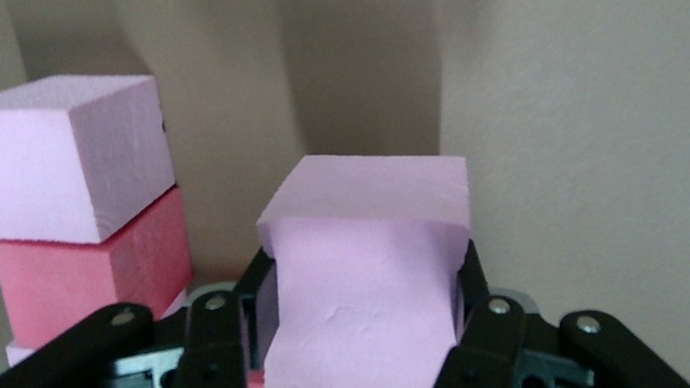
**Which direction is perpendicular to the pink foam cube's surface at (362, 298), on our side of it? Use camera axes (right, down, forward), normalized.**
x=-0.16, y=0.34, z=-0.93

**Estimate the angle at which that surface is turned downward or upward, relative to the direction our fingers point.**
3 degrees downward

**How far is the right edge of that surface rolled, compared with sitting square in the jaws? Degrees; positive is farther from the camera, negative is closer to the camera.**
-3

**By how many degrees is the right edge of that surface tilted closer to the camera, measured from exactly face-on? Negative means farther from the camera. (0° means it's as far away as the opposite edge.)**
8

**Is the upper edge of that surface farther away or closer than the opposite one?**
Closer

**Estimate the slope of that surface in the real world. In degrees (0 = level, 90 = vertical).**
9 degrees

